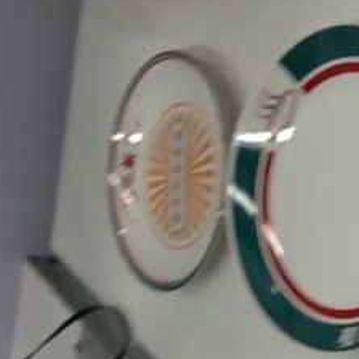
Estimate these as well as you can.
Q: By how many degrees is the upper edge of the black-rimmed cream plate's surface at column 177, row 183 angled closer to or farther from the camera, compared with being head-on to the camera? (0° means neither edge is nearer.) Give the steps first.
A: Normal (right, down, forward): (-0.85, -0.06, -0.52)
Result: farther by 6 degrees
